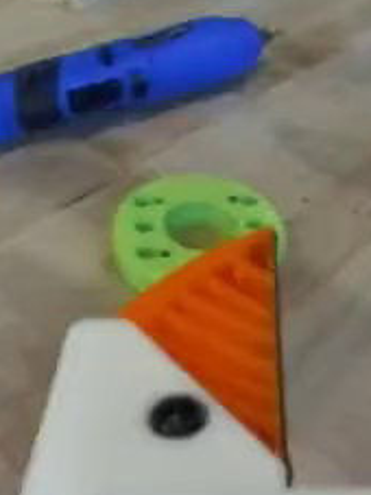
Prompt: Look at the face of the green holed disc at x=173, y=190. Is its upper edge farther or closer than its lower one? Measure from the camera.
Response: Farther

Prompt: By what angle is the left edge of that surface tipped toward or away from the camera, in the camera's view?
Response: Toward the camera by 4 degrees

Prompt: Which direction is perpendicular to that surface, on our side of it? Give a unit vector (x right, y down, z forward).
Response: x=0.05, y=-0.71, z=-0.71

